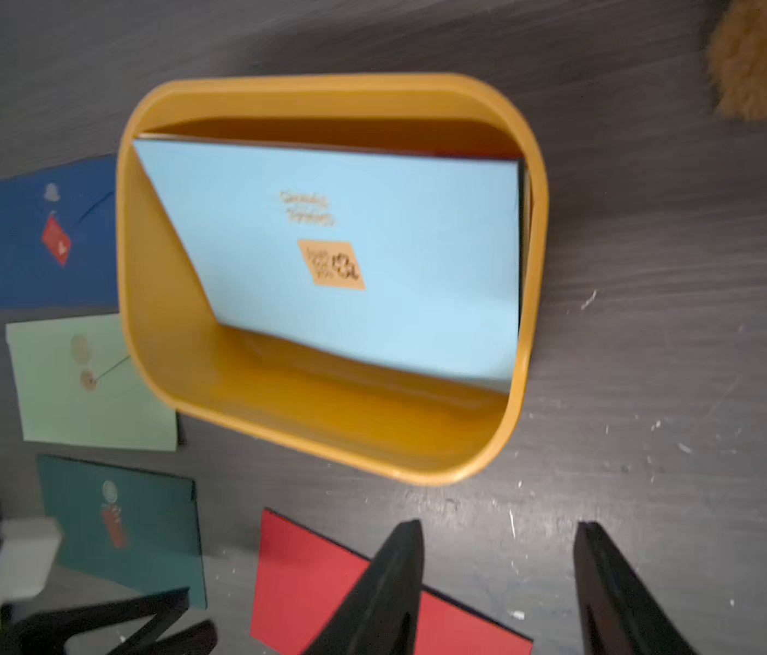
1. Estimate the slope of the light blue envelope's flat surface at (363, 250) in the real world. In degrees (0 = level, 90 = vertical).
25°
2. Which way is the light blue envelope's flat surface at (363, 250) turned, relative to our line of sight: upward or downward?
downward
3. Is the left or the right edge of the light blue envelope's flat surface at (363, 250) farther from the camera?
the left edge
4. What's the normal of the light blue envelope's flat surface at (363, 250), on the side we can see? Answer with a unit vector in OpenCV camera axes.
(-0.54, 0.50, -0.68)
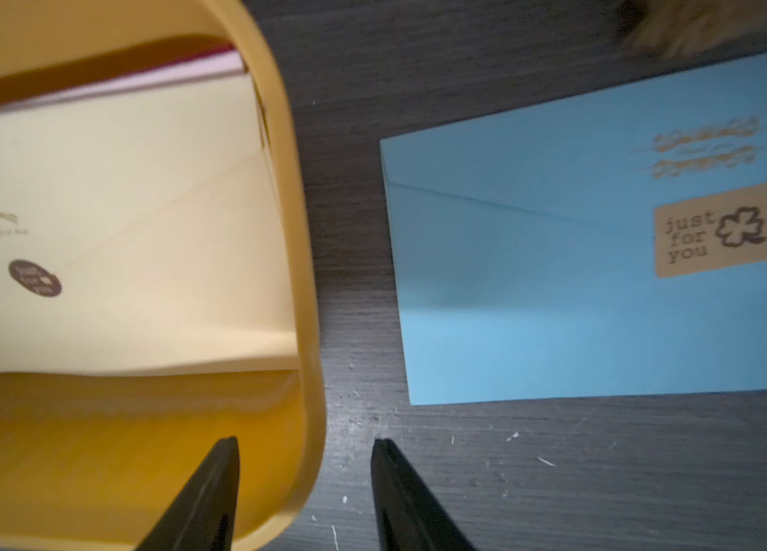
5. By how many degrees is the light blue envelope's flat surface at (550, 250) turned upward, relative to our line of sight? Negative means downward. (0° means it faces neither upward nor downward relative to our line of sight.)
-8
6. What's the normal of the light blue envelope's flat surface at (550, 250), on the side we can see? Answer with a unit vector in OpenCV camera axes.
(0.03, 0.18, -0.98)
